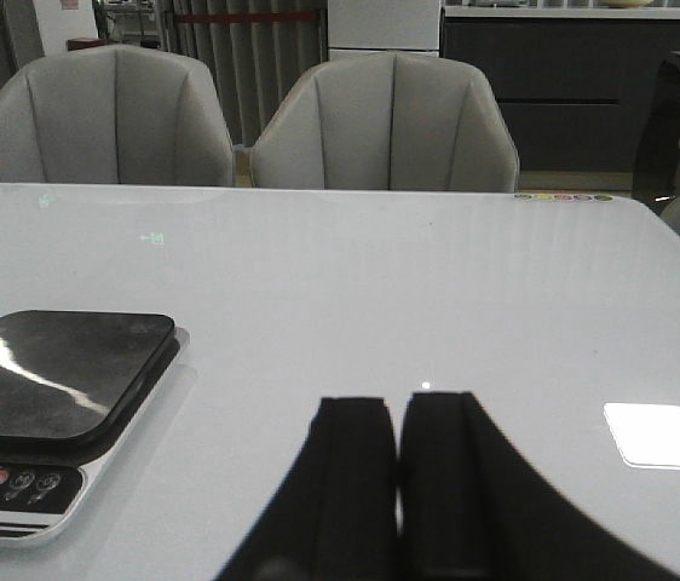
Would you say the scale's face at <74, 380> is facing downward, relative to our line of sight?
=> no
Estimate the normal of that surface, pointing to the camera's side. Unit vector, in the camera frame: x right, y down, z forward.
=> [-0.02, -0.89, -0.45]
